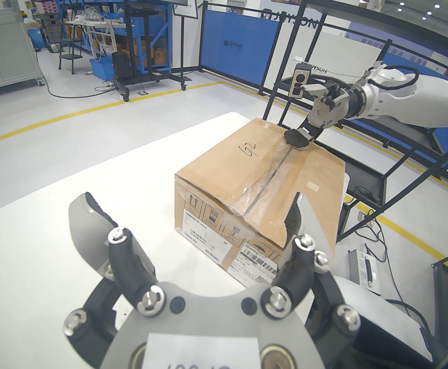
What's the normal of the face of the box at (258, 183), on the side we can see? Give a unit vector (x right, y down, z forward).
x=0.22, y=-0.67, z=-0.71
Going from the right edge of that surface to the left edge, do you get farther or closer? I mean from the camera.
Closer
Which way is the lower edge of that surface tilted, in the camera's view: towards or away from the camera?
Towards
